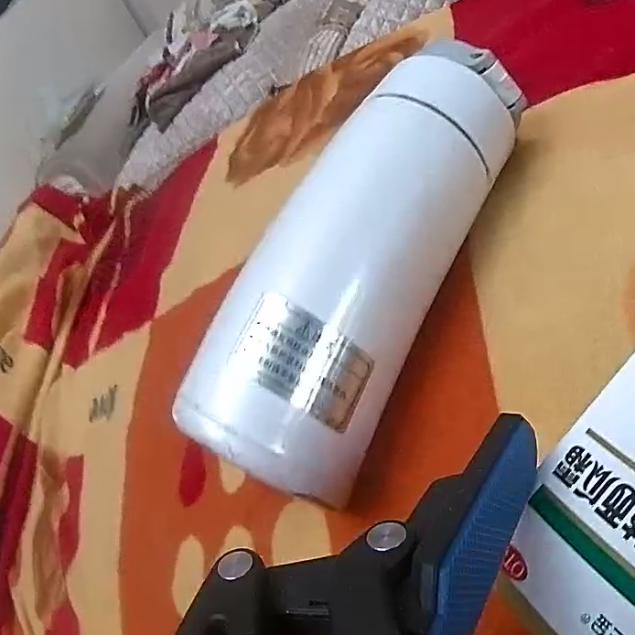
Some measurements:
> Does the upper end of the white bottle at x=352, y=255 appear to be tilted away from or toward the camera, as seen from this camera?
Away.
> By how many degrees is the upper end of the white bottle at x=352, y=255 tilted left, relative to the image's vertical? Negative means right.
-28
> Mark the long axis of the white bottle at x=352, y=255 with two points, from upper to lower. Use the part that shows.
x=486, y=51 and x=255, y=476
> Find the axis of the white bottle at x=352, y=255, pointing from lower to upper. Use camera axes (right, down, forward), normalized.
[0.46, -0.86, 0.23]
